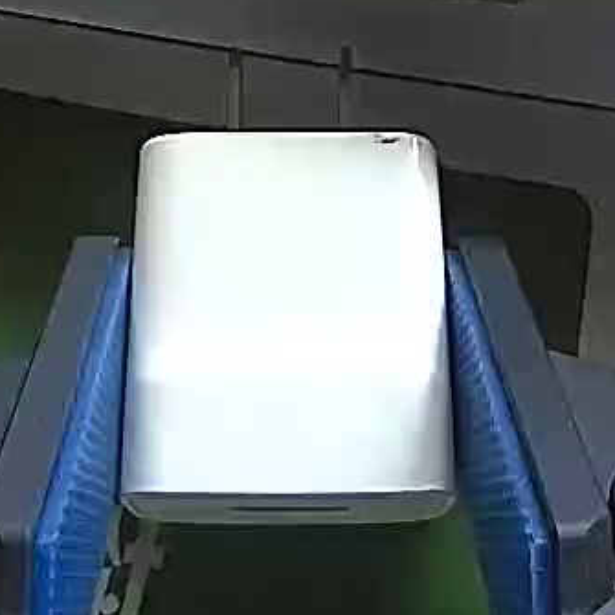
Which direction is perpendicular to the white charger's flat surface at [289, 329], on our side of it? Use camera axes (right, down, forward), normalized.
[0.02, -0.37, -0.93]
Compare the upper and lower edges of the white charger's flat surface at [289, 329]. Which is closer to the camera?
lower
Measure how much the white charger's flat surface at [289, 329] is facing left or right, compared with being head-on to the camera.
0 degrees
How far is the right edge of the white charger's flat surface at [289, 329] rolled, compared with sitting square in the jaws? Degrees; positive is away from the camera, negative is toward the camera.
-1
